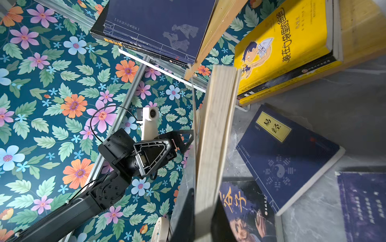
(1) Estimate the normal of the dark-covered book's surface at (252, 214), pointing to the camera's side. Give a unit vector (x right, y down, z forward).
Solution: [-0.90, -0.33, -0.29]
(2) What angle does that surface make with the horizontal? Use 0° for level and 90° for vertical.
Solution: 0 deg
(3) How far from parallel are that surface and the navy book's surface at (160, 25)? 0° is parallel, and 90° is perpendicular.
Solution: 74 deg
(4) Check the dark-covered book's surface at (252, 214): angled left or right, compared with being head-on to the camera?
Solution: left
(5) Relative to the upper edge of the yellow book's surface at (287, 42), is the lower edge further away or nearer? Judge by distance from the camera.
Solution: nearer
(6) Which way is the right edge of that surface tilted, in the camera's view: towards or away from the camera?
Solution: towards
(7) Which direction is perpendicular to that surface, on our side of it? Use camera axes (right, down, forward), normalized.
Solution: [-0.92, -0.26, -0.30]
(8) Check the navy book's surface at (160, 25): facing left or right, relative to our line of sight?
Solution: left
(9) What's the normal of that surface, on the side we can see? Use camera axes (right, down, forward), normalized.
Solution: [-0.07, 0.21, -0.98]
